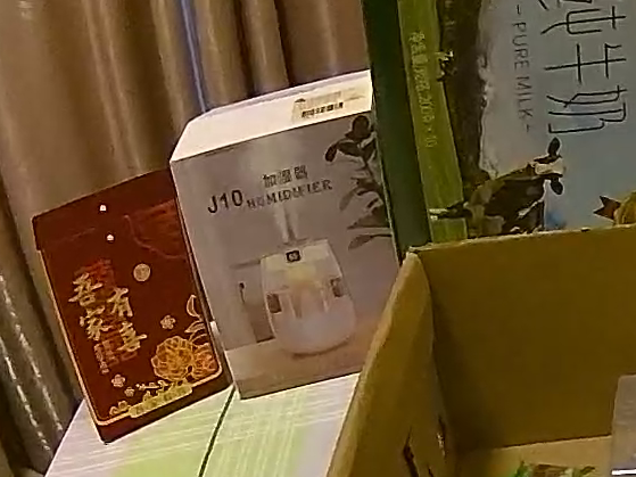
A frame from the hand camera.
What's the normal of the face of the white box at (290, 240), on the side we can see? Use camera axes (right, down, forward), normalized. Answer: x=-0.07, y=0.37, z=-0.93
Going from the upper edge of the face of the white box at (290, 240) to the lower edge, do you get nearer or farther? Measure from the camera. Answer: Farther
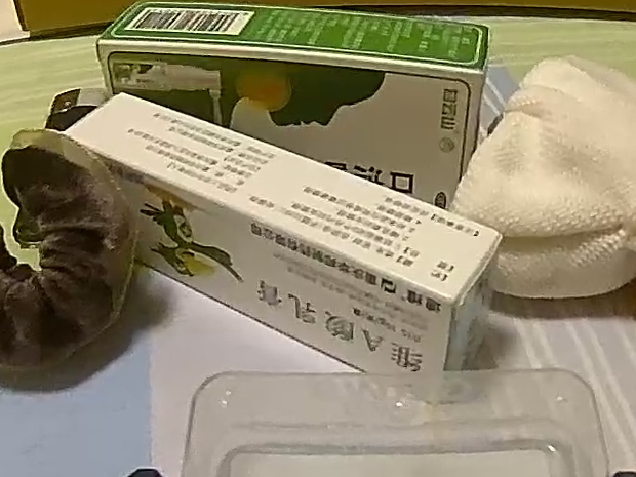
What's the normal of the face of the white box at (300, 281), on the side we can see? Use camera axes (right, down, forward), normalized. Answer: x=-0.54, y=0.55, z=-0.63
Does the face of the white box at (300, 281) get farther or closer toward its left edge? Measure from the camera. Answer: Farther
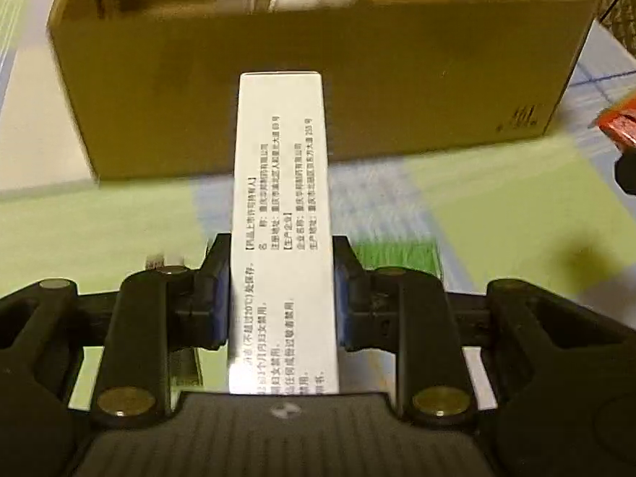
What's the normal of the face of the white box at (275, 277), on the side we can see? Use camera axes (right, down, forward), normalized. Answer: x=0.04, y=-0.40, z=-0.92
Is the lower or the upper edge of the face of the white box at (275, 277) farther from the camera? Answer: Upper
